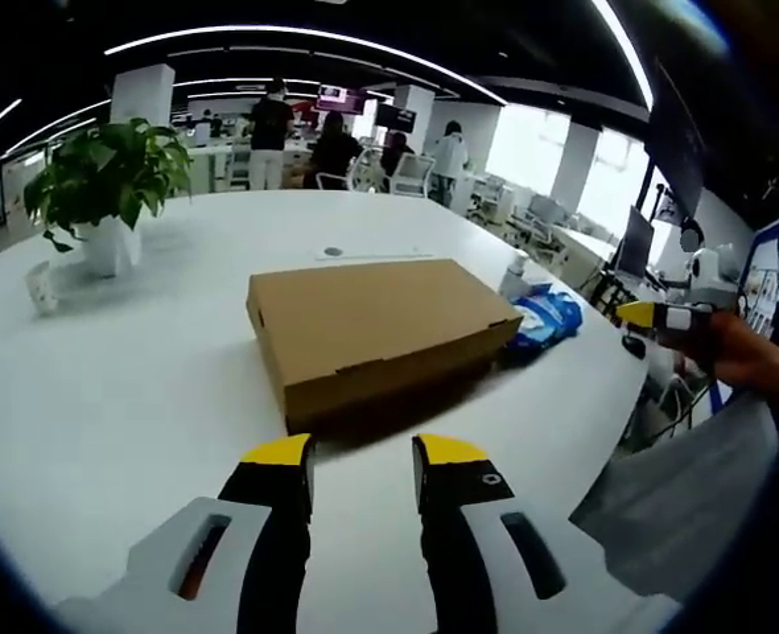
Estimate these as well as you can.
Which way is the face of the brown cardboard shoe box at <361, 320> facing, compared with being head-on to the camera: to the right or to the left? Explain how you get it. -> Normal (right, down, forward): [0.21, -0.76, -0.61]
Result: to the right
